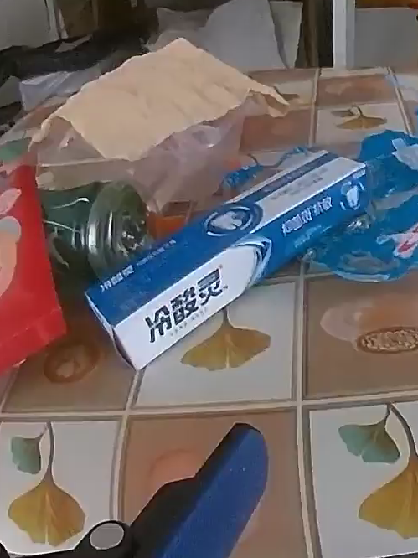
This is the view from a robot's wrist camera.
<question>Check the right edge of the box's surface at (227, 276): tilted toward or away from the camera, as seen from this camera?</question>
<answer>Away</answer>
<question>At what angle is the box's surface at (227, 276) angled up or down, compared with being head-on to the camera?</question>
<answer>23° down</answer>
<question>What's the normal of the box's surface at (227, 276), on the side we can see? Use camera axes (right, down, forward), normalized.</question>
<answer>(0.51, 0.33, -0.79)</answer>
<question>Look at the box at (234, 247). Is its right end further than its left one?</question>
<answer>Yes</answer>
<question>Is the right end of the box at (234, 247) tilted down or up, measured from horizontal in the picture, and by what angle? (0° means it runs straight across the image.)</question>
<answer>36° up</answer>
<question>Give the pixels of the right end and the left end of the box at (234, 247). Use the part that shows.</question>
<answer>(364, 158) and (112, 344)</answer>
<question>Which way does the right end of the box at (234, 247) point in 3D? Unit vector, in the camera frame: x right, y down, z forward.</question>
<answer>(0.76, -0.56, 0.32)</answer>
